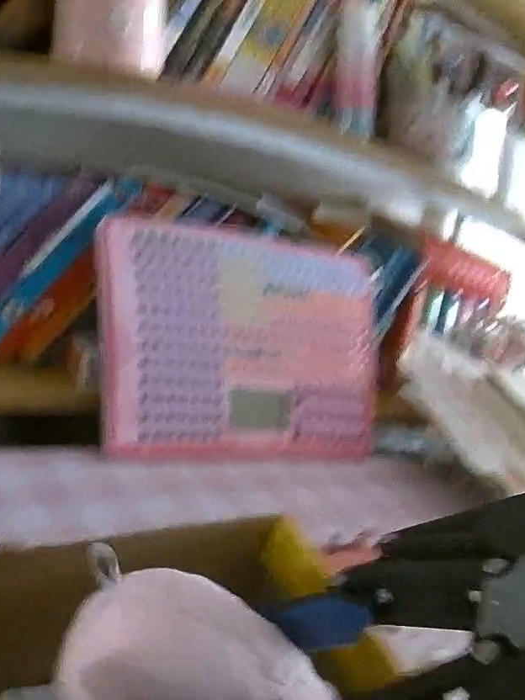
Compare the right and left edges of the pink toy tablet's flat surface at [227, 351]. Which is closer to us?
left
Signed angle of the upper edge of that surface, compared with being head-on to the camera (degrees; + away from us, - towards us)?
3
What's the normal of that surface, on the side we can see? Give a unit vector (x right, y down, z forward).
(0.58, -0.05, -0.82)
